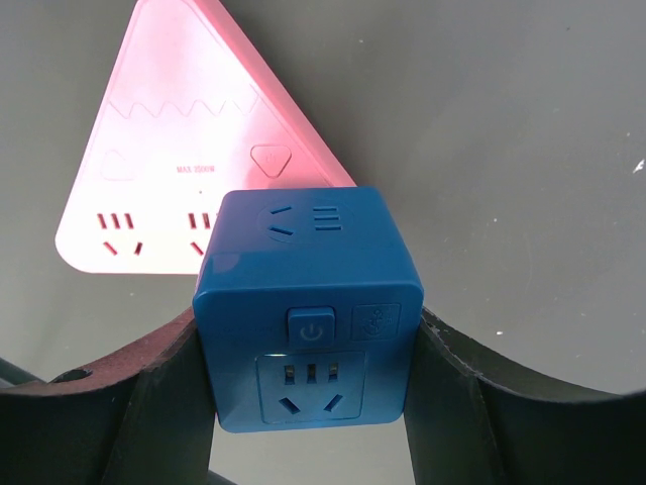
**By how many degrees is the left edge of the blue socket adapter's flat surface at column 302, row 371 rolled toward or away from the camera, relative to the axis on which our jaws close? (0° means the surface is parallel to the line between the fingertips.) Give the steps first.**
Normal (right, down, forward): x=0.07, y=0.49, z=-0.87
Line between the fingertips: x=1.00, y=0.01, z=0.01
Result: 4° toward

